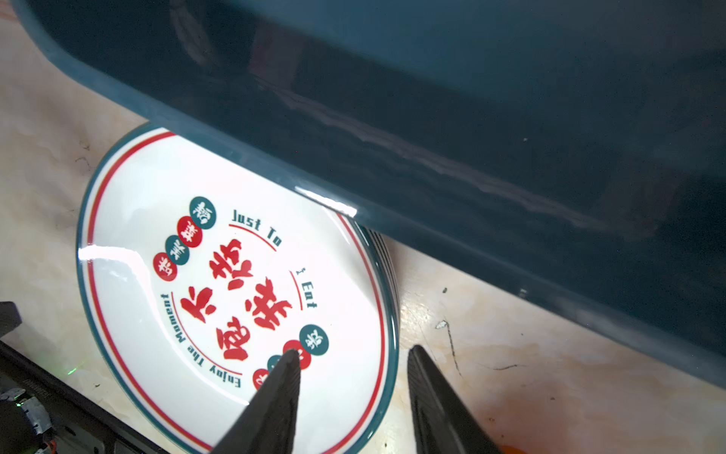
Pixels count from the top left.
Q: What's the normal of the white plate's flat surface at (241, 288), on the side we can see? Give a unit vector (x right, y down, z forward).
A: [-0.22, 0.25, -0.94]
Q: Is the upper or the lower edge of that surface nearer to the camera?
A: Upper.
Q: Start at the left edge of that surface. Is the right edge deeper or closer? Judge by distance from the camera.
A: Closer.
